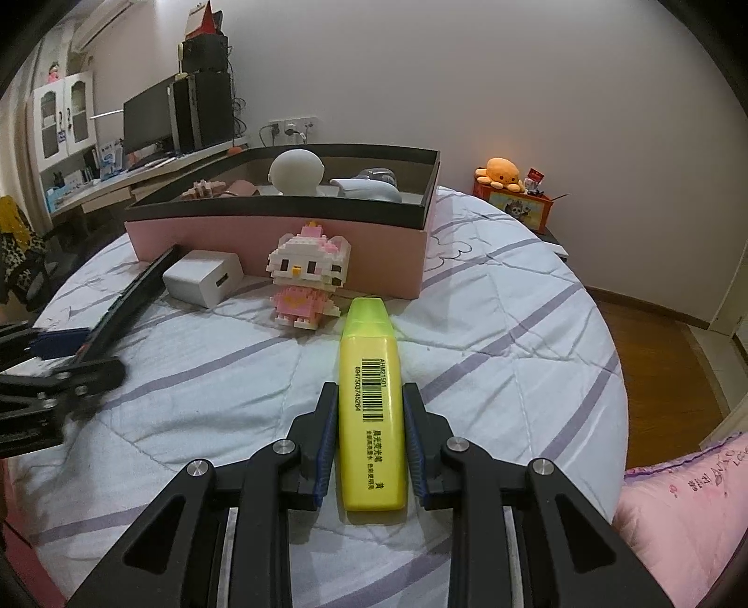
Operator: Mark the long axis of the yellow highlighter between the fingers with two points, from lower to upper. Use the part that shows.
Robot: [375, 510] and [366, 297]
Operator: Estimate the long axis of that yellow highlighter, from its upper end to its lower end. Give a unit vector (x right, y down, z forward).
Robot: [0.05, 0.70, -0.71]
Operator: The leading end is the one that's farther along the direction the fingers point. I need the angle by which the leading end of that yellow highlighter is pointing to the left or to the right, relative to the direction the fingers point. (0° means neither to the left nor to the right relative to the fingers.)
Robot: left by 2°
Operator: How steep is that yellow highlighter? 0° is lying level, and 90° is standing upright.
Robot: 7°
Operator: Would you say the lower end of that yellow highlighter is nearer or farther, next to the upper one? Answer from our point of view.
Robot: nearer
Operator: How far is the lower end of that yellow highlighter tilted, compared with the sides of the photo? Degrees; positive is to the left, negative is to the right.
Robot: -2
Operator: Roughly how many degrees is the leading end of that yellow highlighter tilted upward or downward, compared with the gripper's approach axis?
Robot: up by 33°
